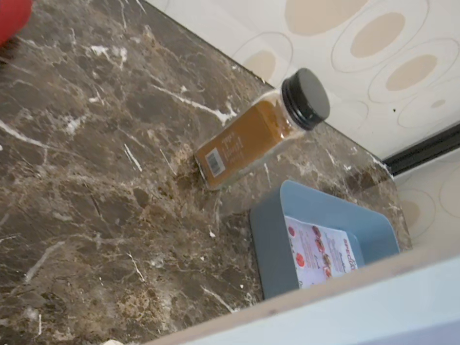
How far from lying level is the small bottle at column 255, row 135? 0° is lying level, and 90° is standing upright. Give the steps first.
Ends: right column 321, row 84; left column 201, row 177
Axis, left to right (right, down, forward): [0.75, -0.49, -0.45]
Up: [0.74, -0.46, -0.50]
Result: 87°
